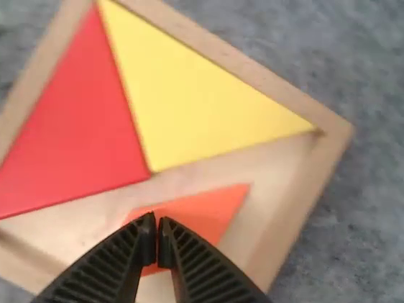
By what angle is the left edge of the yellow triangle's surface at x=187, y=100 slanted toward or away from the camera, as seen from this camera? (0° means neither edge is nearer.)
toward the camera by 7°
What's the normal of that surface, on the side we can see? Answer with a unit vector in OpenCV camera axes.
x=0.16, y=-0.02, z=-0.99
